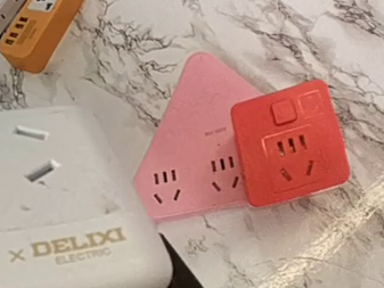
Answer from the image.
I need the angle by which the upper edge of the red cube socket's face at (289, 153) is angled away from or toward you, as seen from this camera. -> Away by 9 degrees.
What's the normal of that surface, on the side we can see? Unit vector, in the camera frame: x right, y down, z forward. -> [-0.16, -0.19, -0.97]
